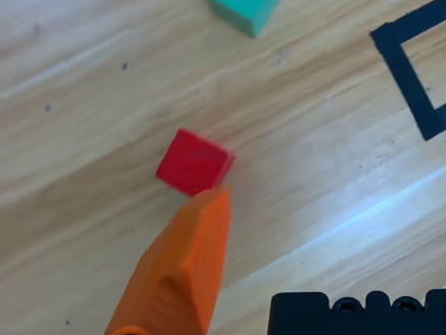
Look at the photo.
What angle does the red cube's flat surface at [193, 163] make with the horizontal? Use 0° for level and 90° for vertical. 3 degrees
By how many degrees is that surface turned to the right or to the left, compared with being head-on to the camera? left by 12 degrees
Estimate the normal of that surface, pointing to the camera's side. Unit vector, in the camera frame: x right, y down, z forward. [-0.15, -0.05, -0.99]
